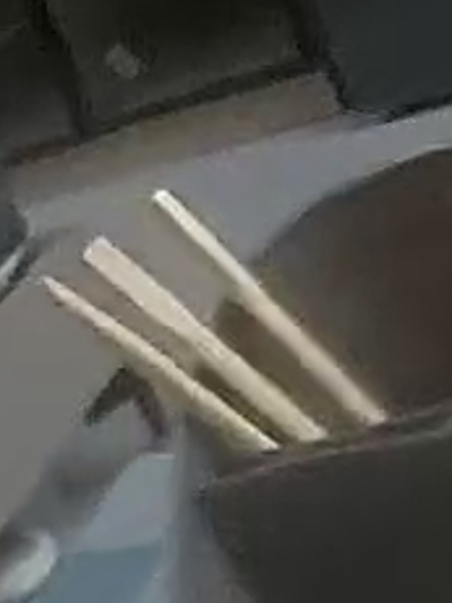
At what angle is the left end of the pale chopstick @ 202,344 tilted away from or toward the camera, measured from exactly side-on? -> 0 deg
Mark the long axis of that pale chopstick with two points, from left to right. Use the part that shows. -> 88,242 and 316,444
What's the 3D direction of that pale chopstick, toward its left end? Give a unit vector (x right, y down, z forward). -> (-0.75, -0.66, 0.01)
